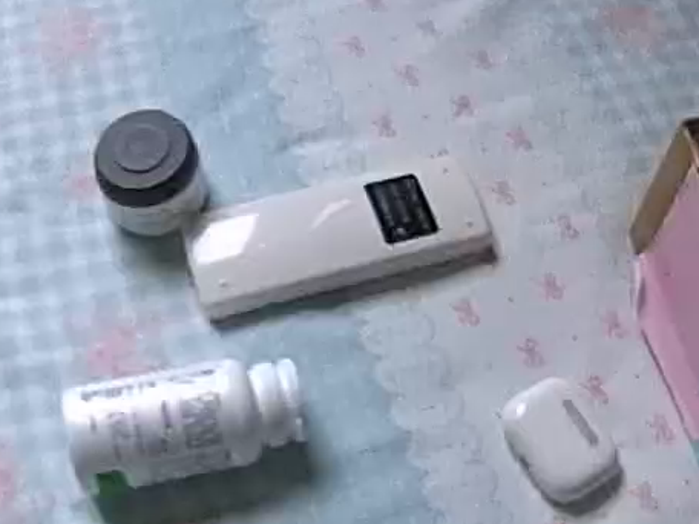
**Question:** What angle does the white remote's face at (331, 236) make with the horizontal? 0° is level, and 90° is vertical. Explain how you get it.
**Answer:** Normal (right, down, forward): [0.05, -0.47, -0.88]
Up: [0.05, -0.50, -0.87]
Result: 2°

